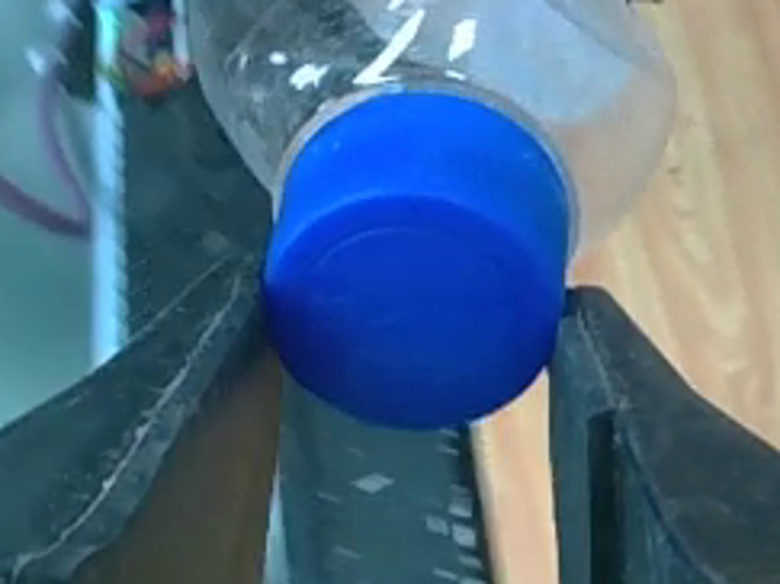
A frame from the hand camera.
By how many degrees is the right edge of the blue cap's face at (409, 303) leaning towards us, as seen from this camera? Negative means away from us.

6

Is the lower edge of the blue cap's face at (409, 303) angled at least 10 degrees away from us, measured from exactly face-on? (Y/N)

Y

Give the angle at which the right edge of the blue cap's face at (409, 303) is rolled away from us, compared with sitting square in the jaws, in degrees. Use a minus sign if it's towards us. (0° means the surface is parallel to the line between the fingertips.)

-3

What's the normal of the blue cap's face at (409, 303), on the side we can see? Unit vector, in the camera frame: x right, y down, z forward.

(-0.11, 0.47, -0.87)

